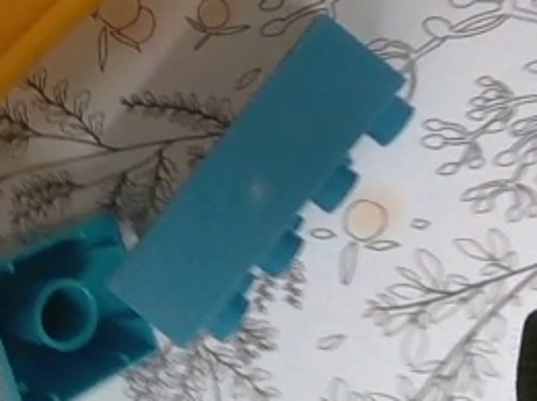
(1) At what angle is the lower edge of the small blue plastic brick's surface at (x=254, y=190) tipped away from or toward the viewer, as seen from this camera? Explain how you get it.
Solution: Normal (right, down, forward): [-0.04, 0.22, -0.97]
Result: Away by 12°.
